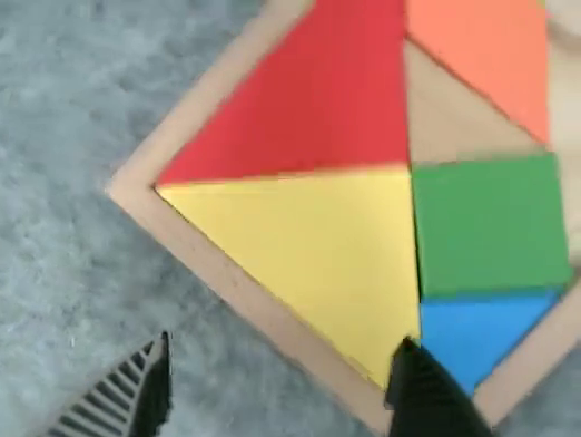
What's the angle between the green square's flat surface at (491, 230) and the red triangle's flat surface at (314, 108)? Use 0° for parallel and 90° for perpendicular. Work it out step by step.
Normal (right, down, forward): x=-0.01, y=-0.03, z=-1.00
Other normal: x=-0.02, y=-0.03, z=-1.00
Result: 1 deg
